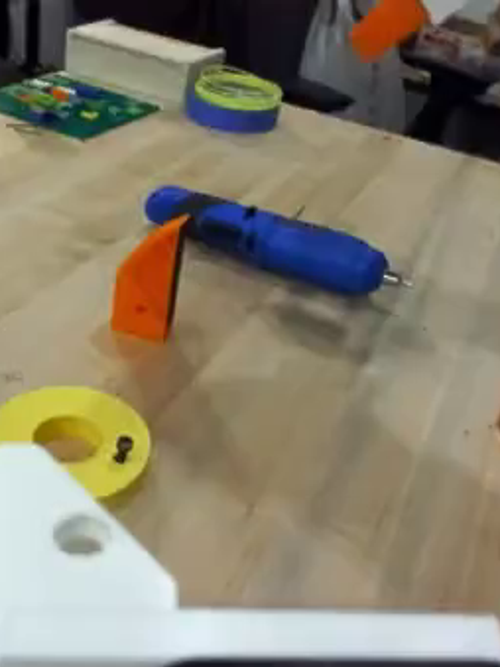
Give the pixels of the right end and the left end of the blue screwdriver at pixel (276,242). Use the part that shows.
(407,290) and (148,195)
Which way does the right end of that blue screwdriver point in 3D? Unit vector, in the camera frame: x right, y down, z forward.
x=0.89, y=0.38, z=-0.25
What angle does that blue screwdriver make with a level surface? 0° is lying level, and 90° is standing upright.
0 degrees
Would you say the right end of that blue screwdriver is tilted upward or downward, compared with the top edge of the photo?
downward
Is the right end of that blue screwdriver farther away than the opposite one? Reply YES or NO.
NO
